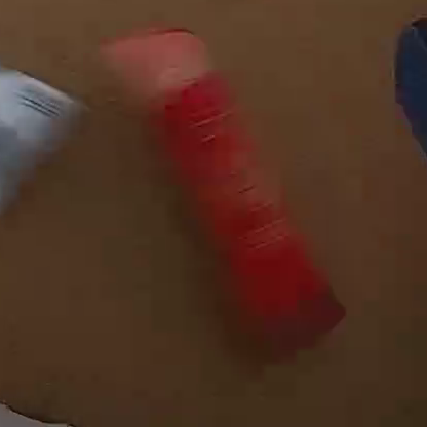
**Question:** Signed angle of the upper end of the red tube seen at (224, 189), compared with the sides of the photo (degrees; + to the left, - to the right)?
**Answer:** 26

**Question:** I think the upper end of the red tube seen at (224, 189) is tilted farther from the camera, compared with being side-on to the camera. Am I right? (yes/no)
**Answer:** Yes

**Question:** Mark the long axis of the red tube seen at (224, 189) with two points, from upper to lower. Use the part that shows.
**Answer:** (148, 24) and (304, 348)

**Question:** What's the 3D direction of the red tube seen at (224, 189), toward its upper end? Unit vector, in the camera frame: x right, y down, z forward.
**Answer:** x=-0.41, y=-0.91, z=0.12

